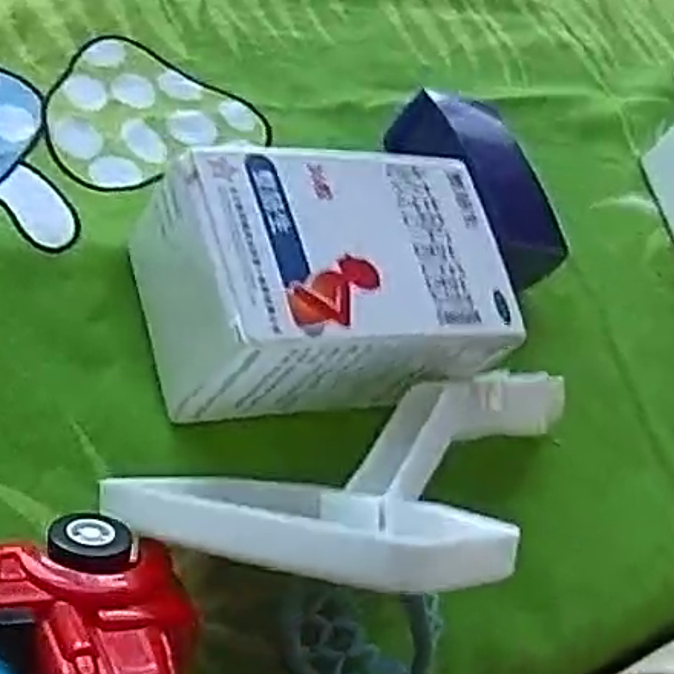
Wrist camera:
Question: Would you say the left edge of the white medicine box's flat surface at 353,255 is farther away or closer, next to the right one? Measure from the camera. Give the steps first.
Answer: Normal (right, down, forward): x=0.48, y=-0.41, z=-0.78
Result: Closer

